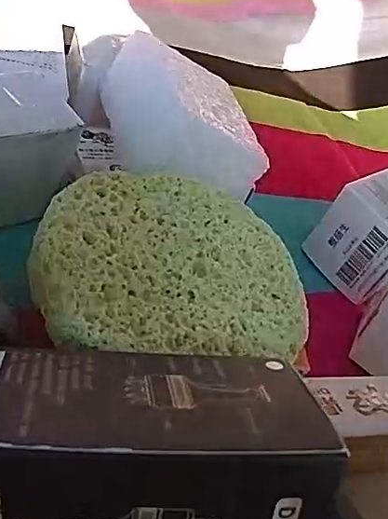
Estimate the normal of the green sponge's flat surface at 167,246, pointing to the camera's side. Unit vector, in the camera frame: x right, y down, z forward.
[0.41, -0.55, -0.73]
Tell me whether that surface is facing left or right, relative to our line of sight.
Right
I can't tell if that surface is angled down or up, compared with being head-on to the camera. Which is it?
Up
